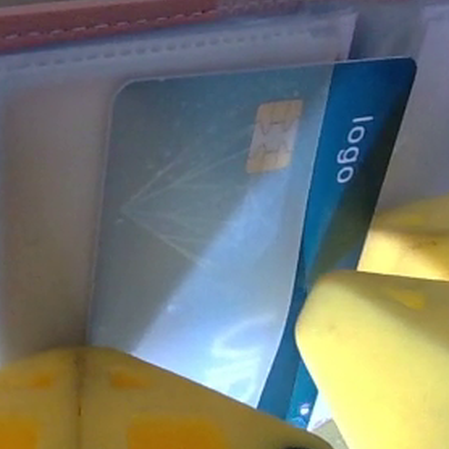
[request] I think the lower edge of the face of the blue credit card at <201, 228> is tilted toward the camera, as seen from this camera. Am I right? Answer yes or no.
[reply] no
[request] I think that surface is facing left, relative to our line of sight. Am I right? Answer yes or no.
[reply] no
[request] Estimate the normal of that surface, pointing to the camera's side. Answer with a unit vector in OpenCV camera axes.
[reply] [0.58, 0.47, -0.66]
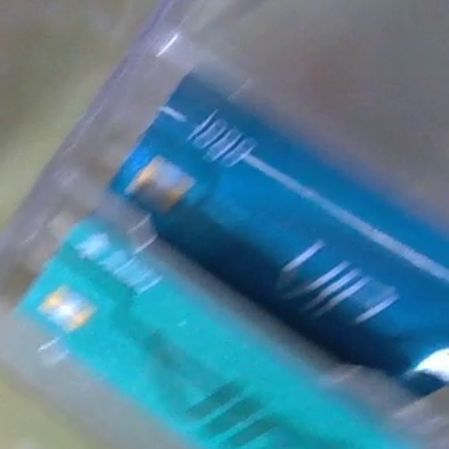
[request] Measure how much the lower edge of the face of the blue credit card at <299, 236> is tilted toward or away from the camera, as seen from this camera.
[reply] 27 degrees away
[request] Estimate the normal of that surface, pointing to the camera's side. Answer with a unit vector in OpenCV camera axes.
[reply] [-0.16, 0.43, -0.89]
